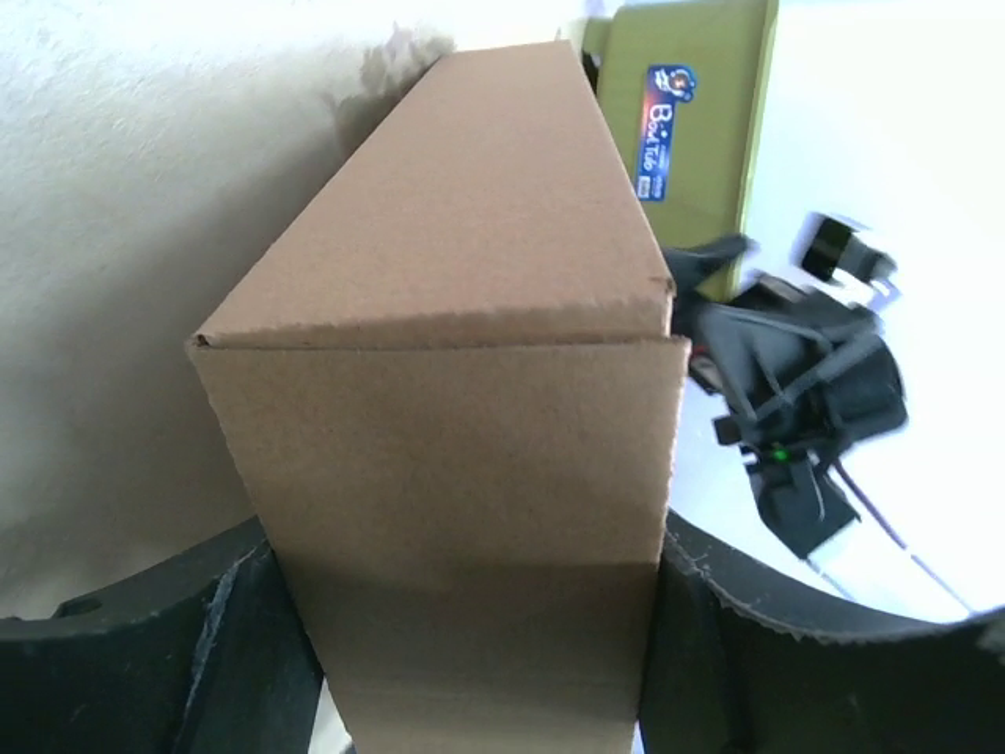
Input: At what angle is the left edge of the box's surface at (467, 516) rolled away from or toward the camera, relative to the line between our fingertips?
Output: 2° away
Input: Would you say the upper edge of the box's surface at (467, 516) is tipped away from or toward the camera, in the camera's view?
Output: toward
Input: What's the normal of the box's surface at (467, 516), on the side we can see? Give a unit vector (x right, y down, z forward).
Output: [-0.03, 0.54, -0.84]
